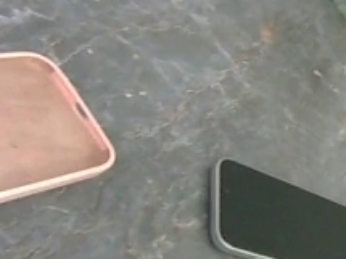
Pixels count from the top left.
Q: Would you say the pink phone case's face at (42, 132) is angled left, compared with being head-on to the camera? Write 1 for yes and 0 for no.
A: 0
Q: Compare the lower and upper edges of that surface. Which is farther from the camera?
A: The upper edge.
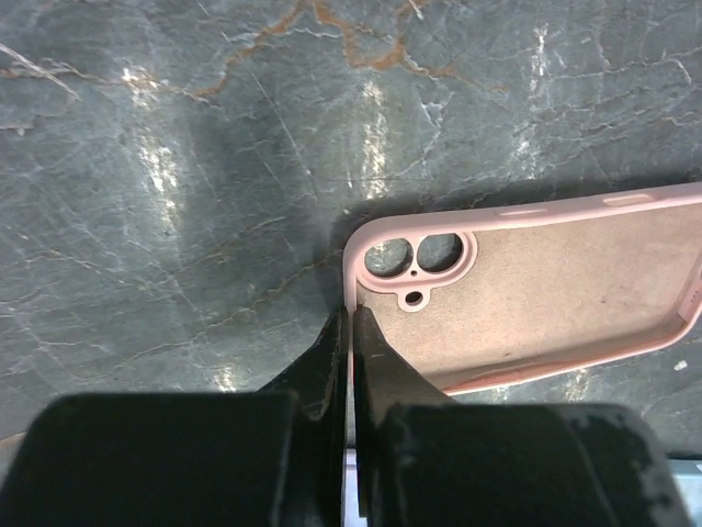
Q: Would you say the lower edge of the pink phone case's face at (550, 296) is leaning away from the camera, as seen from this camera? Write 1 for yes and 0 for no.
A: 1
